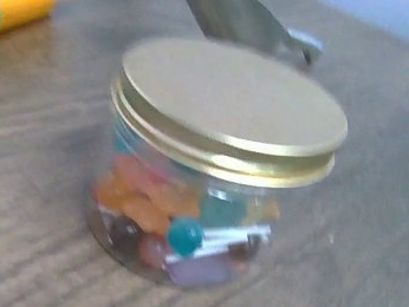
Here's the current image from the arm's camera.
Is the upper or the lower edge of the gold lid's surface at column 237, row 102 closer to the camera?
Lower.
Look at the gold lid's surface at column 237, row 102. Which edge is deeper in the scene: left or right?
Right.
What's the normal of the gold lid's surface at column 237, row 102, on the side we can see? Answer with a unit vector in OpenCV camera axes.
[0.34, -0.81, -0.47]
